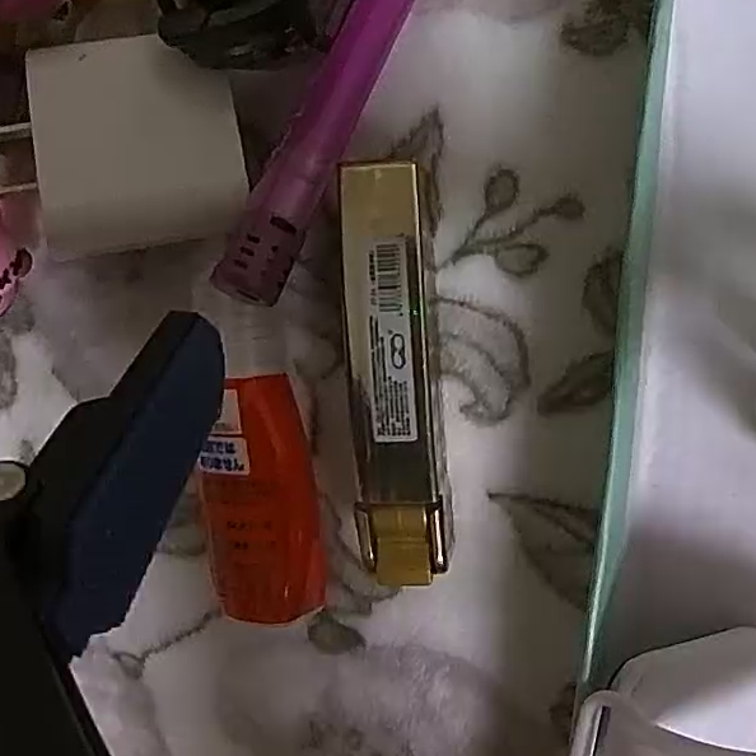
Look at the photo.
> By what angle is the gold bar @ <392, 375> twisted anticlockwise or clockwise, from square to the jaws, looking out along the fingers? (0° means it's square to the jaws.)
4° anticlockwise.
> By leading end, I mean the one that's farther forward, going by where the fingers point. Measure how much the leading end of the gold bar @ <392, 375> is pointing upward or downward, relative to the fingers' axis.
62° upward.
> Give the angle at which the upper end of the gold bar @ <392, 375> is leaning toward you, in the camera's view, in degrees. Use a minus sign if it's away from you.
6
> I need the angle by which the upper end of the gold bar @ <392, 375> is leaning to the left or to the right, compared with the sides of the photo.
4° to the left.
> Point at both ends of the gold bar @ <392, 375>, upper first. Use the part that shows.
<382, 162> and <409, 585>
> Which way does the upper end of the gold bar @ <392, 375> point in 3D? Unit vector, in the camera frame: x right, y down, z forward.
[-0.05, -0.99, -0.11]
